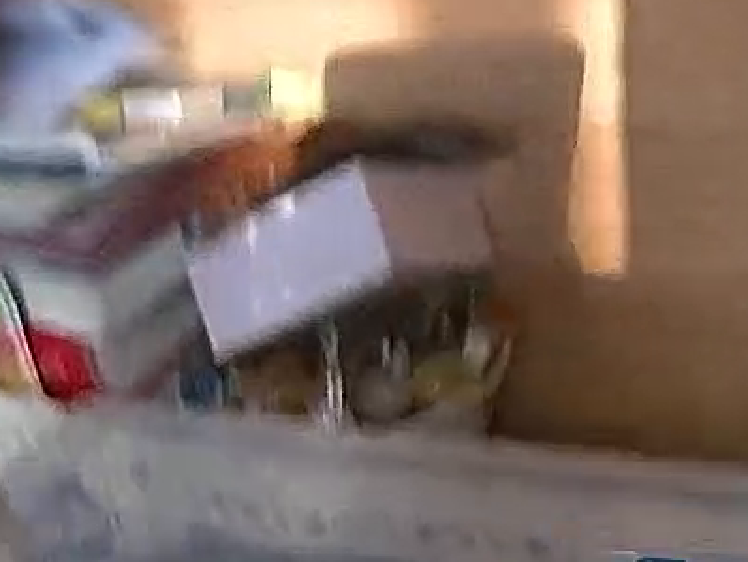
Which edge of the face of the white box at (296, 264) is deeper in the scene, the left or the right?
left
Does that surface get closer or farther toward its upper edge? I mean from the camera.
closer
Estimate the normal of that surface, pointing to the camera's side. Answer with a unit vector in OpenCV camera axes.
x=-0.44, y=0.20, z=-0.88
